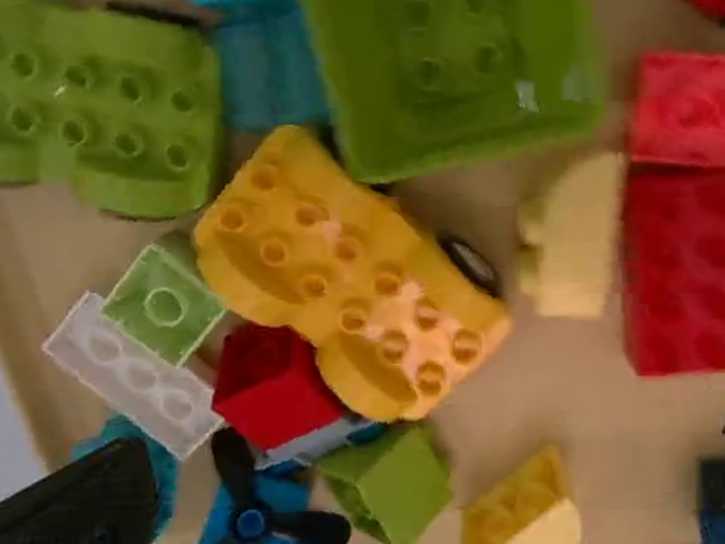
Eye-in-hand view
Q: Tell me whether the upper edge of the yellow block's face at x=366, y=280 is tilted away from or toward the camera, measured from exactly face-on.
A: Toward the camera.
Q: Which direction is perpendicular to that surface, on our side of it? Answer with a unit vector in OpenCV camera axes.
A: [-0.16, 0.31, -0.94]
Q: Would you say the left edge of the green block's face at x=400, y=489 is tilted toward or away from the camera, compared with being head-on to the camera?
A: Toward the camera.
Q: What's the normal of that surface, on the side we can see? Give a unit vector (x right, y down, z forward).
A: [0.50, -0.02, -0.86]
